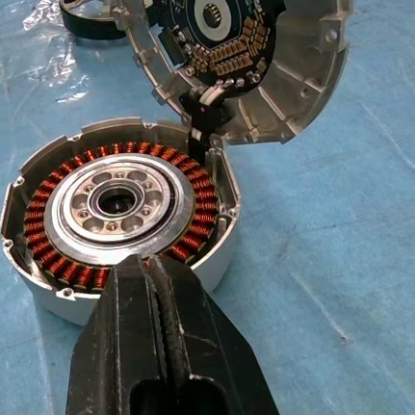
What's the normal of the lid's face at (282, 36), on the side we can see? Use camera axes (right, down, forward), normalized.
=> x=-0.71, y=0.41, z=-0.57
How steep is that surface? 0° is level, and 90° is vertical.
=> 81°
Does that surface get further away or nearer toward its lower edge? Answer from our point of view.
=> further away
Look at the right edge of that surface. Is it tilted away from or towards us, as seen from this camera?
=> towards
